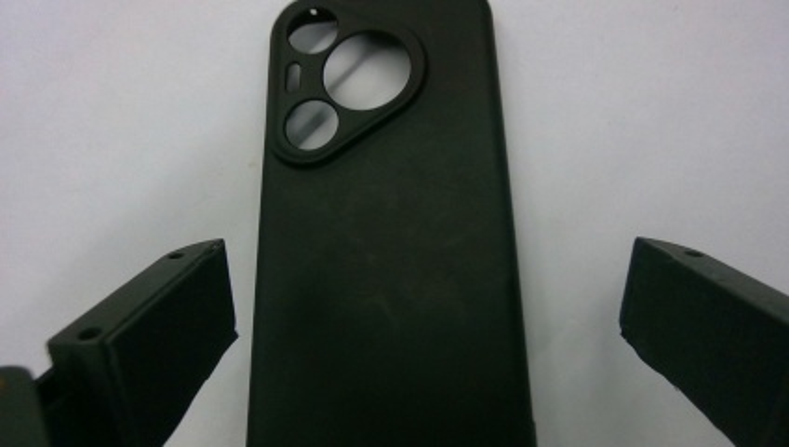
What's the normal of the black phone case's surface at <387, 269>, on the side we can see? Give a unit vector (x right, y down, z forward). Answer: (-0.14, -0.25, -0.96)
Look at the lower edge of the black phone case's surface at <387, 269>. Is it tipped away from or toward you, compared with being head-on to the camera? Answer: toward
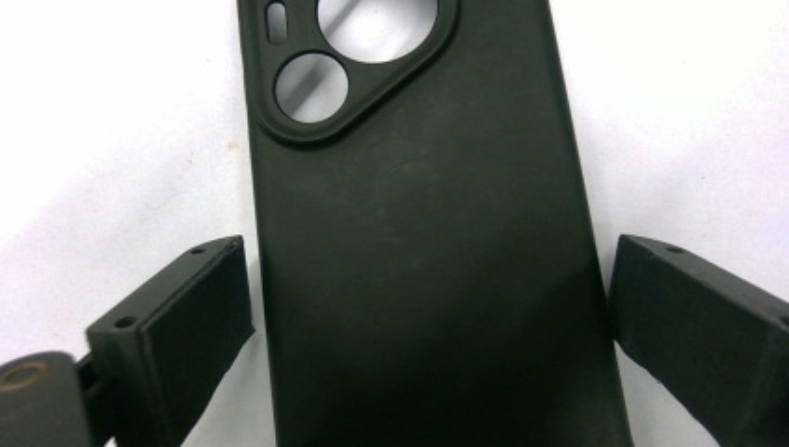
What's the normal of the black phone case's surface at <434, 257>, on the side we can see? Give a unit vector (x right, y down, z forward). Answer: (-0.06, -0.09, -0.99)
